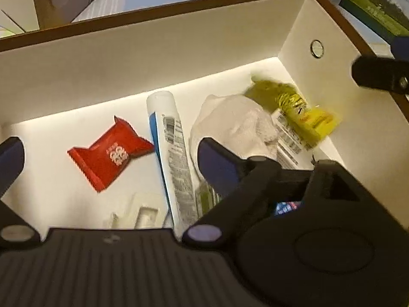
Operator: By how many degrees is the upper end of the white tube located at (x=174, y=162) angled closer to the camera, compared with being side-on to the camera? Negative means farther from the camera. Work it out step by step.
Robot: Ends: upper (x=157, y=91); lower (x=189, y=234)
Axis, lower to upper (right, down, forward): (-0.26, -0.90, 0.35)
Result: -22
